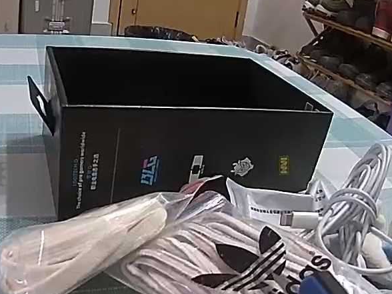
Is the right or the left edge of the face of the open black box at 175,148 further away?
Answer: The right edge.
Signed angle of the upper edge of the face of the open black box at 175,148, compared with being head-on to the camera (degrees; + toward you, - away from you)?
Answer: 30
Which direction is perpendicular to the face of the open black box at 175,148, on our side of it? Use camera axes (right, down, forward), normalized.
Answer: [0.38, 0.46, -0.80]
